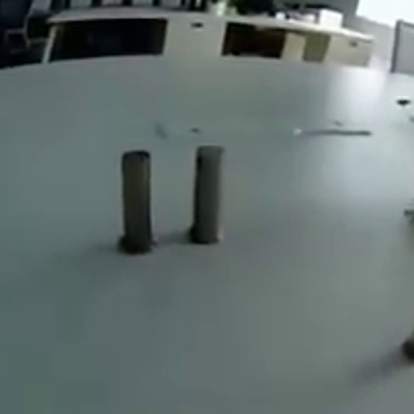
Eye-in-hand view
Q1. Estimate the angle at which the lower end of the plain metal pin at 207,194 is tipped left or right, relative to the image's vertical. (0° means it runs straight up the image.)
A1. Left by 4 deg.

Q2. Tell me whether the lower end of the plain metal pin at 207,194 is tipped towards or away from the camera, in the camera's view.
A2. Away.

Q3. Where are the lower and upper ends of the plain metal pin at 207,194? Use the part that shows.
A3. 205,243 and 211,146

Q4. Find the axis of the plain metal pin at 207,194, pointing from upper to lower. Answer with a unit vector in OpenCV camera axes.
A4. (-0.04, 0.89, 0.45)

